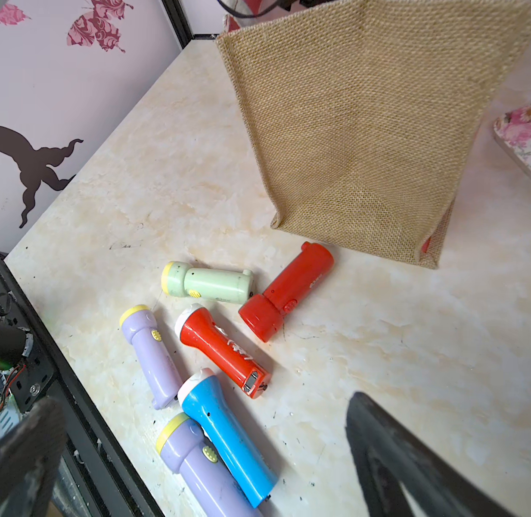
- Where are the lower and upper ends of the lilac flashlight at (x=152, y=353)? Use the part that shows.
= (x=172, y=402) and (x=132, y=307)
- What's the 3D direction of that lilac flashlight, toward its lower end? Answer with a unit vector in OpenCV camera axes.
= [0.59, 0.68, -0.43]
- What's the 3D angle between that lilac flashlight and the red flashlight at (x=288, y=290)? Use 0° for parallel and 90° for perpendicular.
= 80°
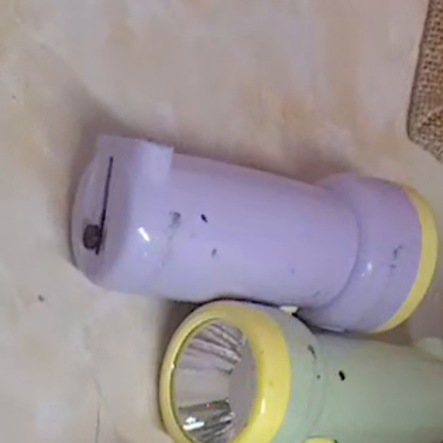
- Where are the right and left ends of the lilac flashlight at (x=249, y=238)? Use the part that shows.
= (x=435, y=269) and (x=71, y=209)
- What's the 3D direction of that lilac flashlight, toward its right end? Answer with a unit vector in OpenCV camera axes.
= [0.77, 0.14, 0.63]
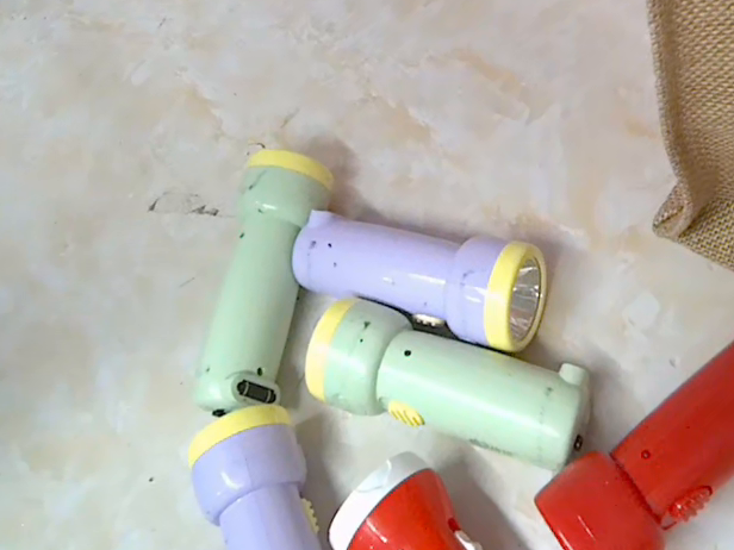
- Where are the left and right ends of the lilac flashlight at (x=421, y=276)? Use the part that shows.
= (x=294, y=243) and (x=543, y=307)
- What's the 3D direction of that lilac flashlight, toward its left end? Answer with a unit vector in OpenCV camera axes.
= [-0.78, -0.20, 0.59]
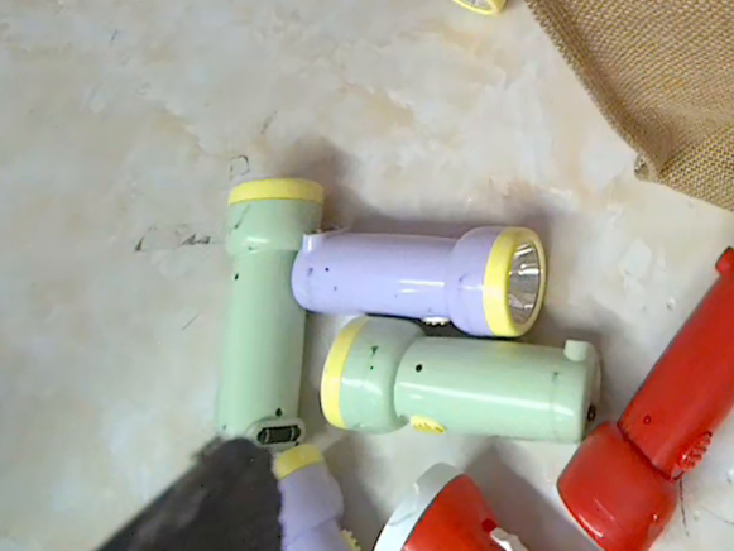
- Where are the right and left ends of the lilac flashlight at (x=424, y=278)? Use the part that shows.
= (x=546, y=289) and (x=293, y=266)
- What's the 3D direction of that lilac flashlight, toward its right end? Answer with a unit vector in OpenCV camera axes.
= [0.79, 0.11, -0.60]
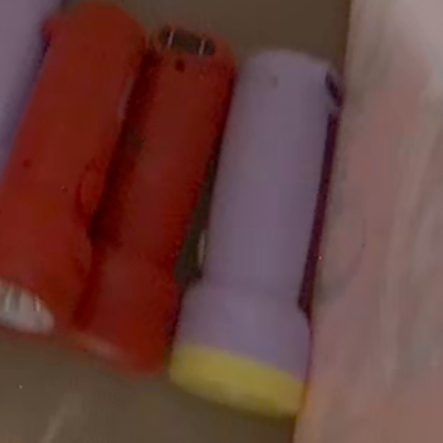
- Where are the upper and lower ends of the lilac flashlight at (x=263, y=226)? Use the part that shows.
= (x=291, y=51) and (x=233, y=407)
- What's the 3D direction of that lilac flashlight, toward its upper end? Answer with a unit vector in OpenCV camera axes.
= [0.19, -0.94, 0.27]
